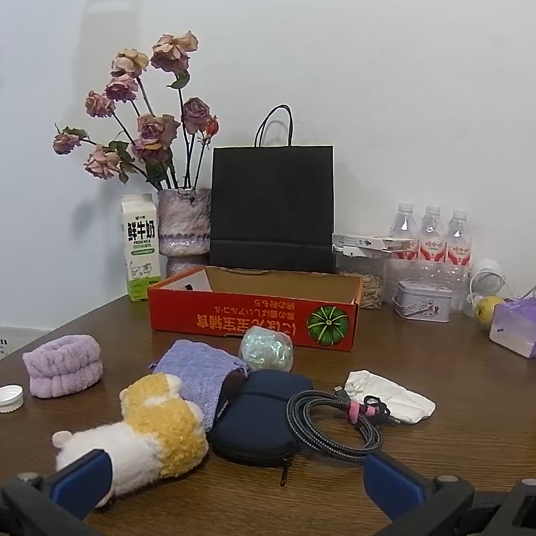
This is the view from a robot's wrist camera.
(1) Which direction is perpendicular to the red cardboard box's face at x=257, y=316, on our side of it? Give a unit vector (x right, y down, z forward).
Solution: x=-0.25, y=0.19, z=-0.95
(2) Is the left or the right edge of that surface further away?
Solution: left
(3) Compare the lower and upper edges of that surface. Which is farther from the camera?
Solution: lower
